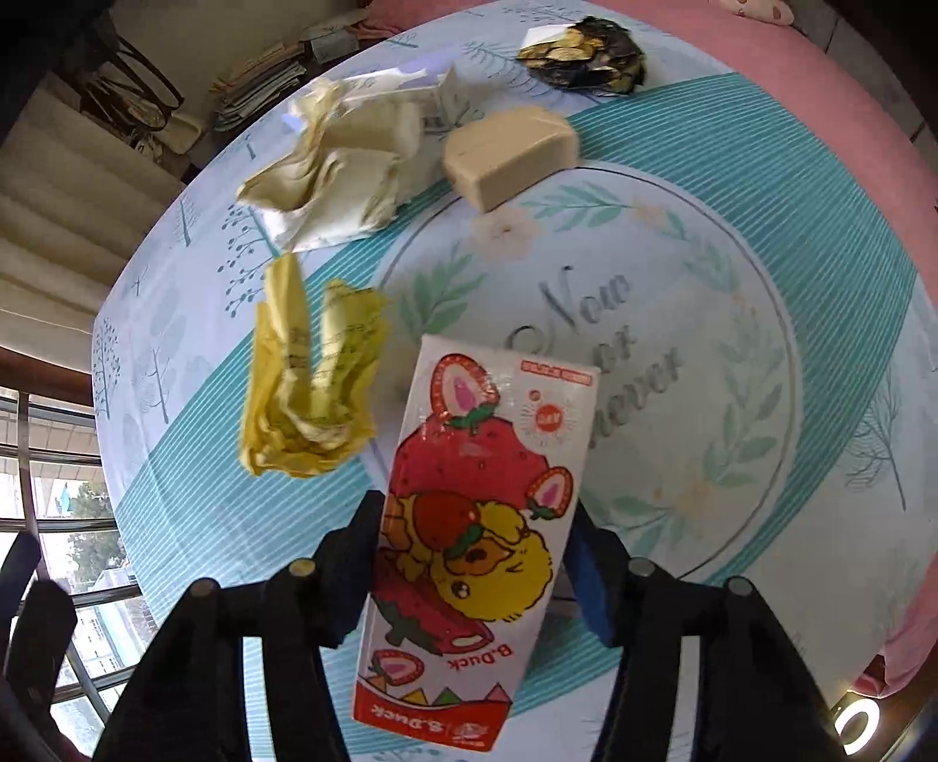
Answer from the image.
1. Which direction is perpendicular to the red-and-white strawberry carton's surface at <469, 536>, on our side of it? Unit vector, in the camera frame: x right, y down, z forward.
(-0.04, -0.19, -0.98)
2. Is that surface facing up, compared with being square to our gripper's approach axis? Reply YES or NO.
YES
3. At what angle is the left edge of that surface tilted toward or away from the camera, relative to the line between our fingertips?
2° away from the camera
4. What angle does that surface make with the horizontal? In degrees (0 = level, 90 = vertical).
9°
